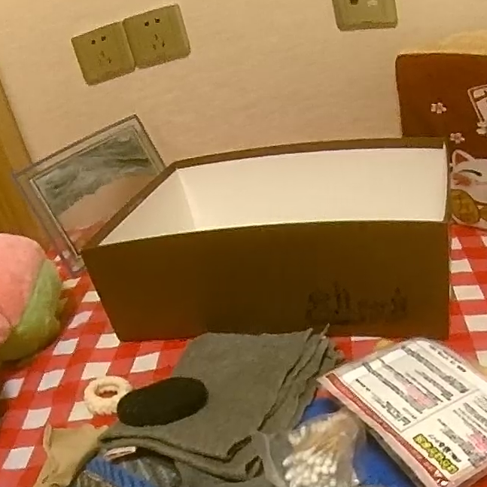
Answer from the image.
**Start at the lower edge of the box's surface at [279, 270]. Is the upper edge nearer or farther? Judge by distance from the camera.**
Nearer.

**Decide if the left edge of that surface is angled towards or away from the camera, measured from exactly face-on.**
Away from the camera.

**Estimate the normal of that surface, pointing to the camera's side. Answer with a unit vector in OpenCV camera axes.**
[-0.28, 0.48, -0.83]

